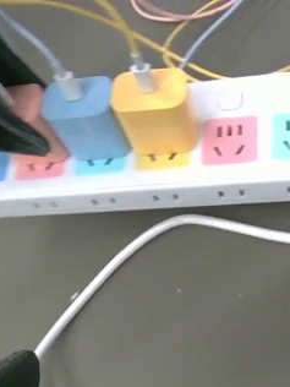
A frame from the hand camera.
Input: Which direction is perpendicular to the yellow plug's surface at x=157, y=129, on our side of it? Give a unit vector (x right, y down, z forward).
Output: x=-0.05, y=0.85, z=-0.53
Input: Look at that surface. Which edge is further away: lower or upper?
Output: lower
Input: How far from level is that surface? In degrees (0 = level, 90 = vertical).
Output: 88°
